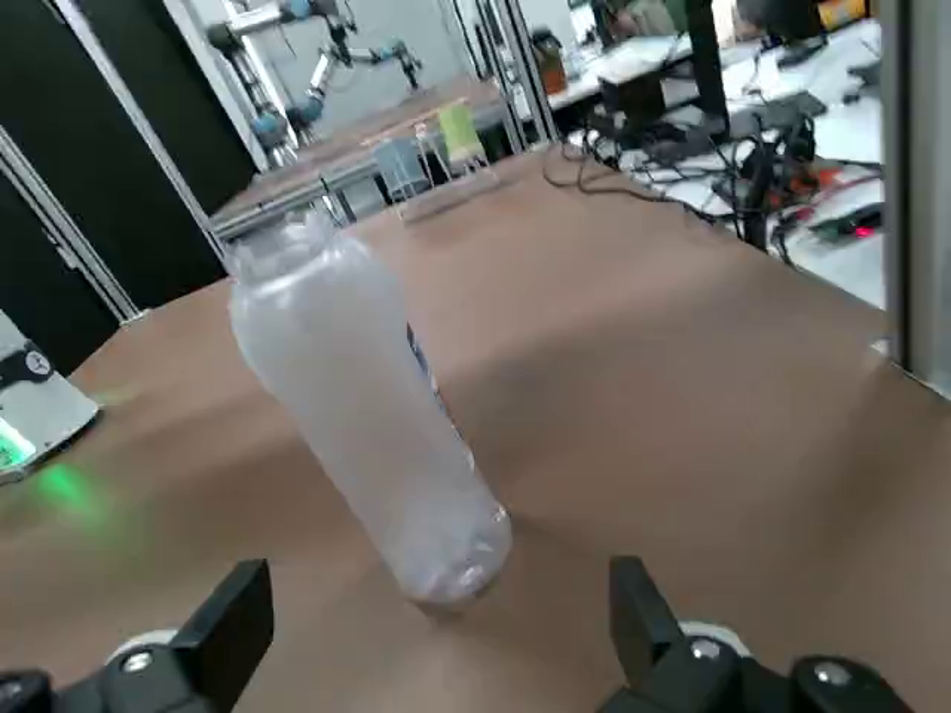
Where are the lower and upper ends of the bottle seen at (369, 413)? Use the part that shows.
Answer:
(475, 594) and (263, 230)
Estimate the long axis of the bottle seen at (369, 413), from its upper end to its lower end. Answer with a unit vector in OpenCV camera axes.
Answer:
[0.37, 0.82, 0.44]
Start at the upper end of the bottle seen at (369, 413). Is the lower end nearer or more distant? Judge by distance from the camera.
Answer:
More distant
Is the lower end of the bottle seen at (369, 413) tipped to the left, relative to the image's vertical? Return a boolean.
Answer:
False
